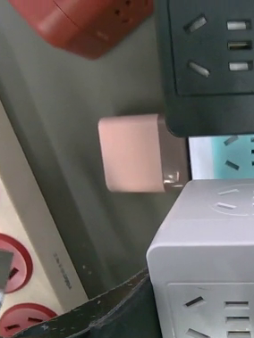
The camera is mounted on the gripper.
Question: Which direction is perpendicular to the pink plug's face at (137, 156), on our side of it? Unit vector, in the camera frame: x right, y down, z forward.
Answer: [-0.34, 0.16, -0.93]

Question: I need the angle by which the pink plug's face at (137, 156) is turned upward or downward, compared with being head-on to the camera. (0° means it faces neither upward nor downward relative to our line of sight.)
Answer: 8 deg downward

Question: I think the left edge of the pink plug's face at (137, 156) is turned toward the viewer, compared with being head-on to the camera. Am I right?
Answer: No

